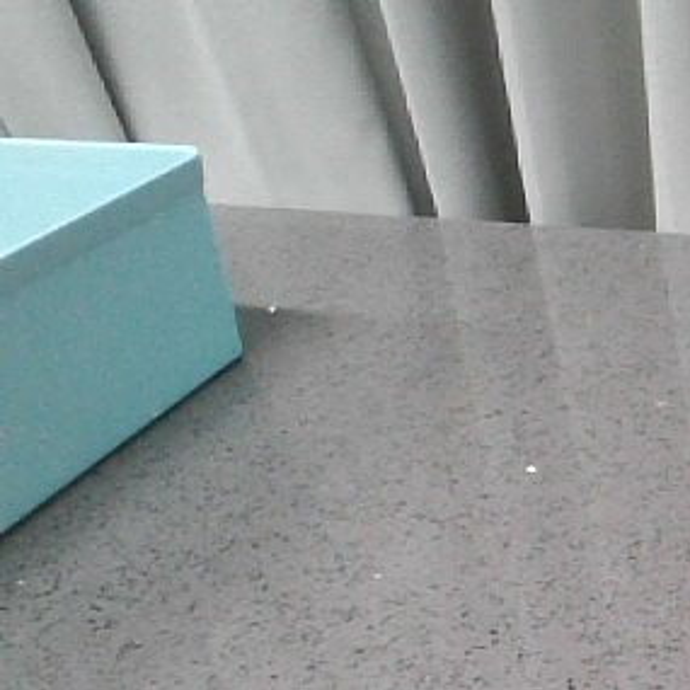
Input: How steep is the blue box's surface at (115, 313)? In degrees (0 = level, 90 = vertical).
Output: 85°
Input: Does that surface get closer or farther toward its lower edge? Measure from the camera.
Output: farther
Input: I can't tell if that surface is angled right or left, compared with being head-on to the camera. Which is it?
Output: right
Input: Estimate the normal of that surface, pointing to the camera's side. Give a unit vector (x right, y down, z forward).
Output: x=0.84, y=0.13, z=-0.53
